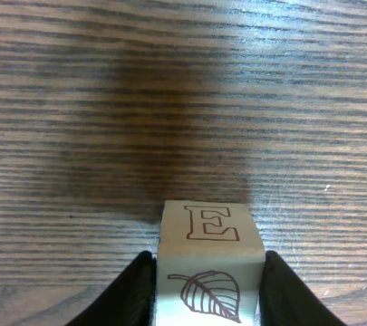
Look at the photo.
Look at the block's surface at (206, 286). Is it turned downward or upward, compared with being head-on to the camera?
Down.

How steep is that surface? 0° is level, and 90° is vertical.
6°.

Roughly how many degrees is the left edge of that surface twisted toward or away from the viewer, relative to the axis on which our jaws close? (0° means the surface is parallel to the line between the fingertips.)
3° toward.

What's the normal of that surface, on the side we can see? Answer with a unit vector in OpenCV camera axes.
(-0.02, 0.23, -0.97)

